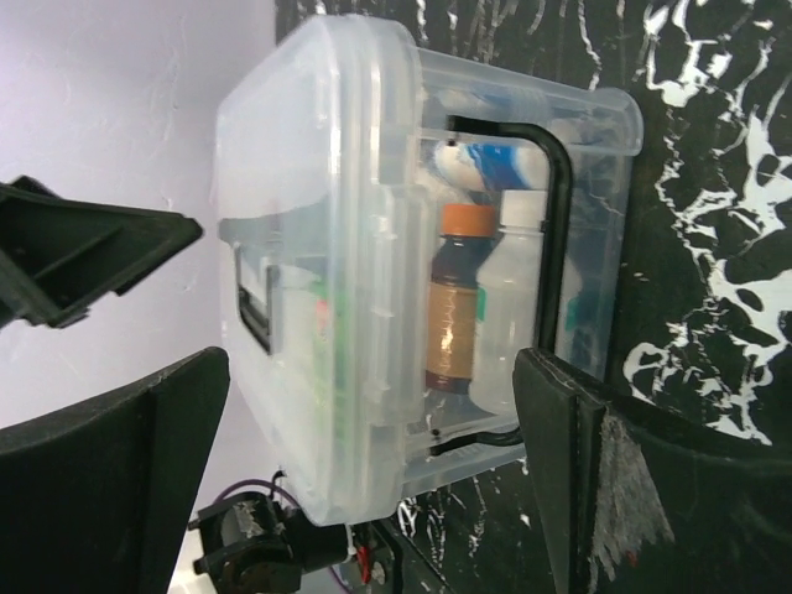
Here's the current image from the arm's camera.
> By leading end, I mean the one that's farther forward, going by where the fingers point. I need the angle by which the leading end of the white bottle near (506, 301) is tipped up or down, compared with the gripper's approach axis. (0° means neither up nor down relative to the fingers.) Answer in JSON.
{"direction": "up", "degrees": 46}
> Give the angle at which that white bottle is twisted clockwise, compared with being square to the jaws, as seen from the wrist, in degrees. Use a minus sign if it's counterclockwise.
13
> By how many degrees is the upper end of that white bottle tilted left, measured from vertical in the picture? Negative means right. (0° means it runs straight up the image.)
-11
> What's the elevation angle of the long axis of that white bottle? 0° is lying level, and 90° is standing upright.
10°
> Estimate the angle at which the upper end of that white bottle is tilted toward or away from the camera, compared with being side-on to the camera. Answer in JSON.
{"direction": "toward", "degrees": 4}
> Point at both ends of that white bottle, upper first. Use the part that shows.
(528, 189) and (485, 412)
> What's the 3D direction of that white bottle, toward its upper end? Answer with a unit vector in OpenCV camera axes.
[0.17, -0.98, -0.09]
